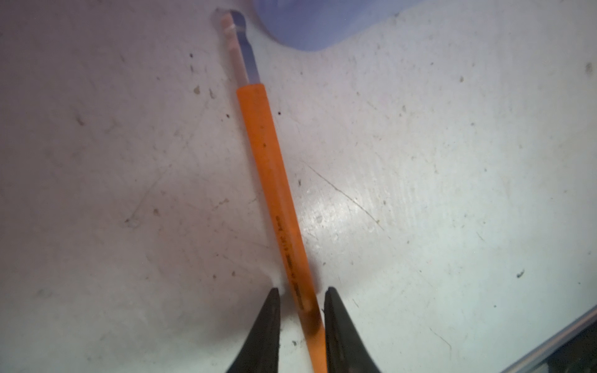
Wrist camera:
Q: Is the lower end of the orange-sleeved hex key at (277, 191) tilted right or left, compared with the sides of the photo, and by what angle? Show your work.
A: Ends: lower (325, 372); upper (229, 11)
Result: 15° right
